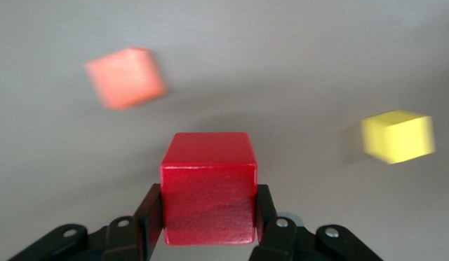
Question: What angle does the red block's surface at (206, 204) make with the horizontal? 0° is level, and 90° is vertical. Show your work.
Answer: Normal (right, down, forward): (-0.01, 0.28, -0.96)
Up: (0.15, 0.26, -0.96)
Result: 9°.

